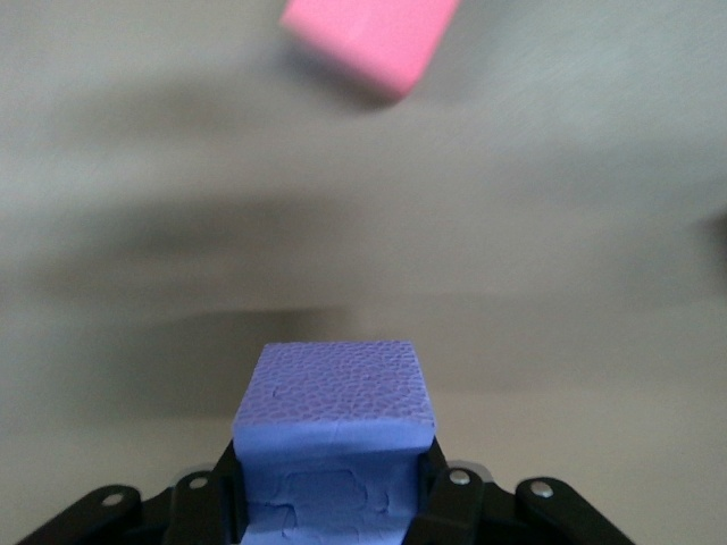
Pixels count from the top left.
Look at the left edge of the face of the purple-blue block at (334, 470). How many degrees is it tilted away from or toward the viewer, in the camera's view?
2 deg toward

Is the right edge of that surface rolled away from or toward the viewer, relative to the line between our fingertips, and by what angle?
4 deg away

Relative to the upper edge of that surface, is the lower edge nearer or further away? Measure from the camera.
further away

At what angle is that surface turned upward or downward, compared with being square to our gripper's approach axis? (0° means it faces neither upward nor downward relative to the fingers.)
4 deg down

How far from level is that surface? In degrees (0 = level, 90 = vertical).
8 deg

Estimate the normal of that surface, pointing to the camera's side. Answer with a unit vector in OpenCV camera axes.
(0.08, 0.18, -0.98)

